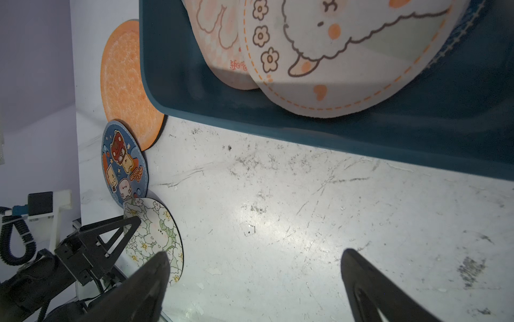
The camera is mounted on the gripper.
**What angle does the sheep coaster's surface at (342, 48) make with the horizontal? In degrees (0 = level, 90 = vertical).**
4 deg.

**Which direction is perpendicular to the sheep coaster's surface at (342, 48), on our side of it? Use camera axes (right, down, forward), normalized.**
(-0.41, 0.17, -0.90)

